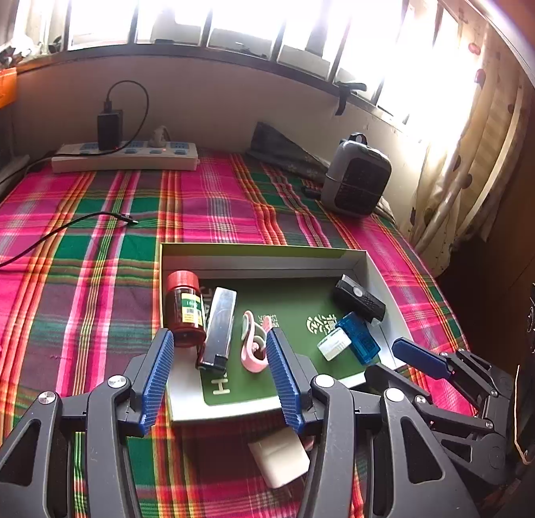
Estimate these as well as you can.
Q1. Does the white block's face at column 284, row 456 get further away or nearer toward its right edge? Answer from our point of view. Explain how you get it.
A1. Normal (right, down, forward): x=0.33, y=-0.68, z=-0.66
Result: Further away.

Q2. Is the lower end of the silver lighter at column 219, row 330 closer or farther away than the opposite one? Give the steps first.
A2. Ends: lower column 212, row 372; upper column 225, row 288
Axis, upper to lower (right, down, forward): x=0.01, y=0.67, z=-0.74
Result: Closer.

